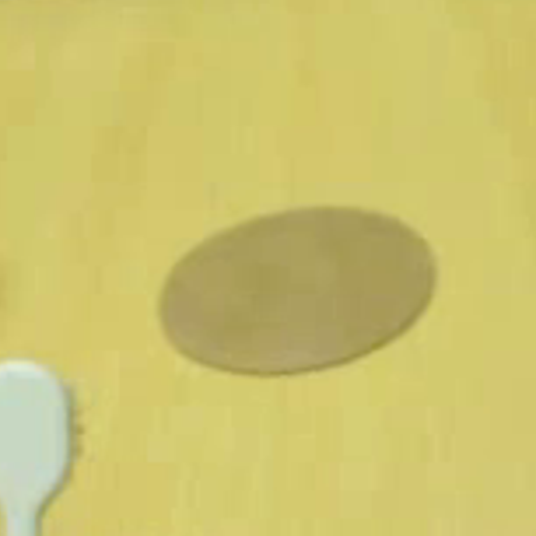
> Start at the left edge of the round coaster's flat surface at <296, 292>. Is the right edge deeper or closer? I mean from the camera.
closer
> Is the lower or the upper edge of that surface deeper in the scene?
upper
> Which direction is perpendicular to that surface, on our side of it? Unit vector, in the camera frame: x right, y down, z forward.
x=-0.18, y=-0.79, z=-0.59
